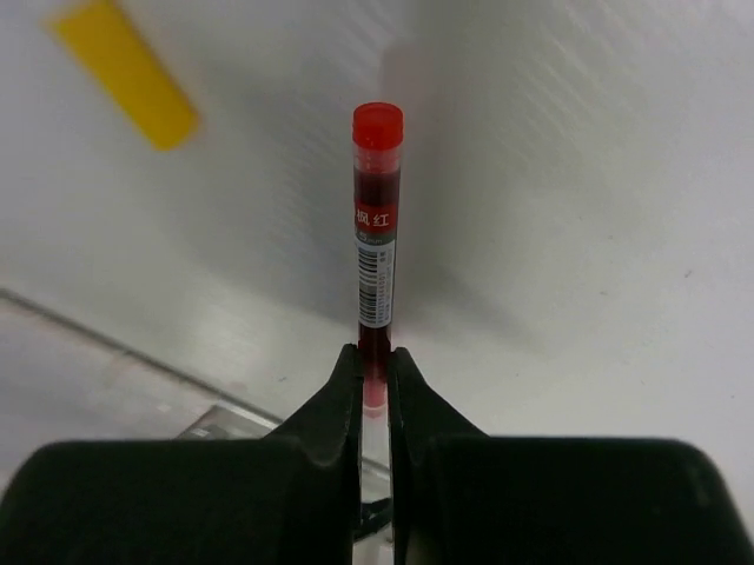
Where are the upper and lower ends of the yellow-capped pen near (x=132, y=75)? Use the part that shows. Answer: (x=63, y=0) and (x=187, y=137)
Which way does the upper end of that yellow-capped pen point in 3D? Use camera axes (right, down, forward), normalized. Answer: (-0.45, -0.59, -0.67)
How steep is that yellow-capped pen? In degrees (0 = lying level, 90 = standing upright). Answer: 5 degrees.
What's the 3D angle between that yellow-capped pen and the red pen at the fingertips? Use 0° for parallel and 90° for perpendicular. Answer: 27 degrees.
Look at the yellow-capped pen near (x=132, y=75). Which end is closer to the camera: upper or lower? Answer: Upper.
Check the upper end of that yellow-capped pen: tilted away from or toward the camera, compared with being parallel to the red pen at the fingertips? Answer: Away.
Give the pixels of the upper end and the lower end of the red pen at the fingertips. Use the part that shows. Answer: (x=377, y=102) and (x=373, y=408)
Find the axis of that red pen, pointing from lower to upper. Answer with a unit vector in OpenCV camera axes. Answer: (0.01, -0.67, -0.75)
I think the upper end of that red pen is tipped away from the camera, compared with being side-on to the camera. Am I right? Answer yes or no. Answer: No.
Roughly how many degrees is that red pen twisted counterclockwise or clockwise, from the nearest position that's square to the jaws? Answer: 1 degree clockwise.
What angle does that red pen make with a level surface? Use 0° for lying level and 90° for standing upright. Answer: 0 degrees.
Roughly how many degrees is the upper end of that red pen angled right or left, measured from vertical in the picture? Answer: 1 degree right.
